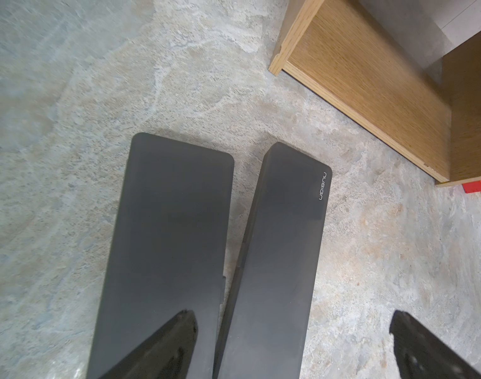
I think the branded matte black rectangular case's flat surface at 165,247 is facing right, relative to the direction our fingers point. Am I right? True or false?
true

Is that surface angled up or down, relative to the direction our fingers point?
up

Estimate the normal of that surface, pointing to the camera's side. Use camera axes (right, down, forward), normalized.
(0.21, -0.14, -0.97)

